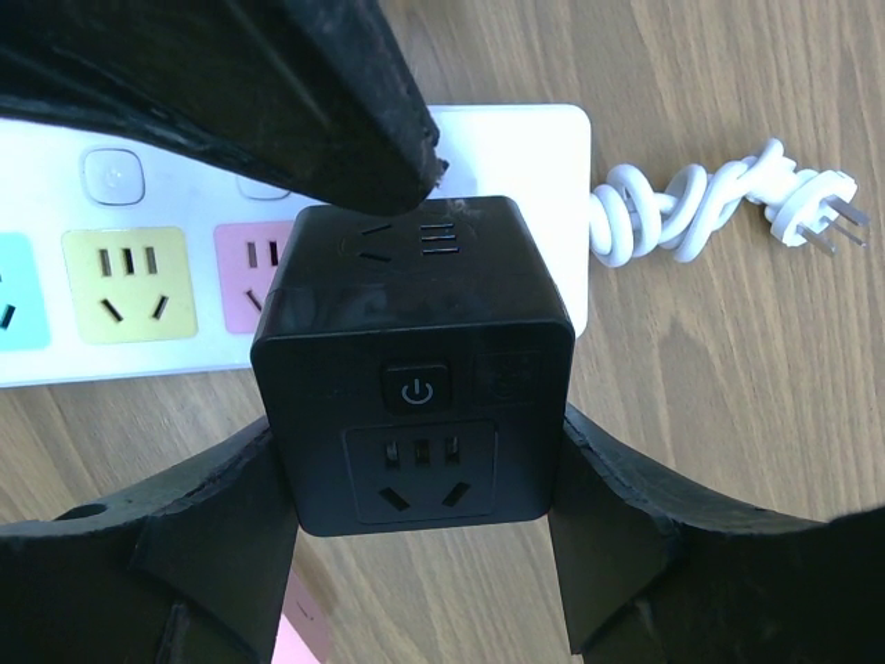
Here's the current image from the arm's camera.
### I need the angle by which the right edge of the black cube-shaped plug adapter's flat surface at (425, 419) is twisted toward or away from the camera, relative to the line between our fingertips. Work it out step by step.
Normal (right, down, forward): x=0.08, y=0.58, z=-0.81
Line between the fingertips: x=1.00, y=-0.01, z=-0.01
Result: 4 degrees away from the camera.

